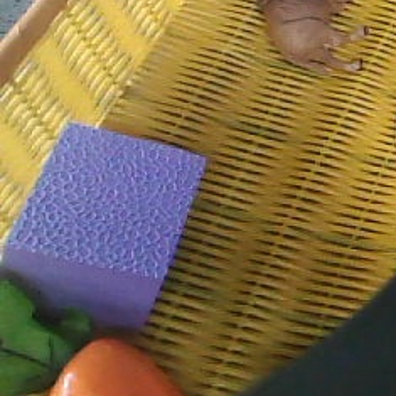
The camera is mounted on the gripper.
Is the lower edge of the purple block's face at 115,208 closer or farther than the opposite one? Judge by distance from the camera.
Closer.

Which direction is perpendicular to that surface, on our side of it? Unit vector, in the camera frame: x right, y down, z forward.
[0.16, -0.47, -0.87]

